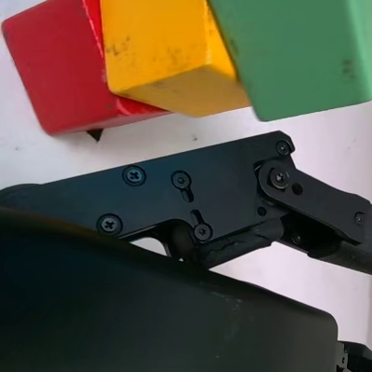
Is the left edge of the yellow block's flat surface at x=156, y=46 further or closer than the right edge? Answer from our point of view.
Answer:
further
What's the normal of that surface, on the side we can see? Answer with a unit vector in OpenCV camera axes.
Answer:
x=-0.65, y=0.07, z=-0.76
